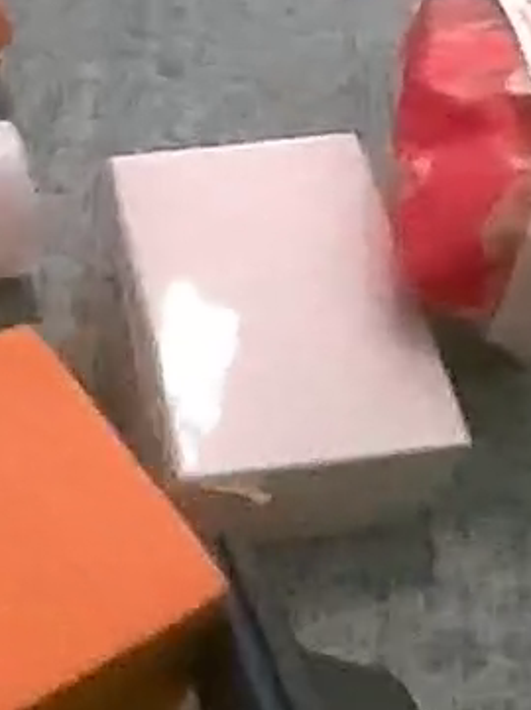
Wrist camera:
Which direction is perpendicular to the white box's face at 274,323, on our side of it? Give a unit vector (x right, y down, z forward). (0.15, -0.54, -0.83)
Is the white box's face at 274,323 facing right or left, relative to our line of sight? Right
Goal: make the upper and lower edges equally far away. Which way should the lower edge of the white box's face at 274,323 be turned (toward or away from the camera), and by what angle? Turn it 35 degrees away from the camera
